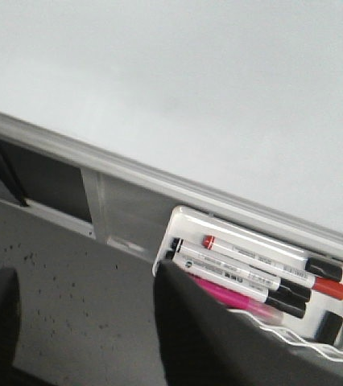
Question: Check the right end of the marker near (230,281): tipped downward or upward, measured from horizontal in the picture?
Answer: Down.

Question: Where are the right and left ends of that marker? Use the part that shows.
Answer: (304,312) and (166,254)

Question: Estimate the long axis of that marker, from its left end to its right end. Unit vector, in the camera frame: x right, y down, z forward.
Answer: [0.93, 0.36, -0.02]

